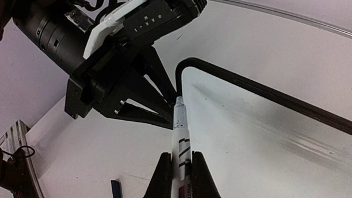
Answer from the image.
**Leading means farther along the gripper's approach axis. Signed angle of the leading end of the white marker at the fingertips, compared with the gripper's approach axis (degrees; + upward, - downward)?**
-1

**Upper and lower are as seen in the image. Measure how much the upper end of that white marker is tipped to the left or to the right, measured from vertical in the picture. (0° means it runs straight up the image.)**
left by 1°

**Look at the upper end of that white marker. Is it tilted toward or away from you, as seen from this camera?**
away

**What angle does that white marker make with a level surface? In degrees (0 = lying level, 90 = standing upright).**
17°

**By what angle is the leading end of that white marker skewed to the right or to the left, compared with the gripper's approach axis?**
left by 1°

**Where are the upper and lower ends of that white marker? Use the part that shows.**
column 180, row 96 and column 181, row 197

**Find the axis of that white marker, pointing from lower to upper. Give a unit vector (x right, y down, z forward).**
x=0.02, y=-0.61, z=0.80

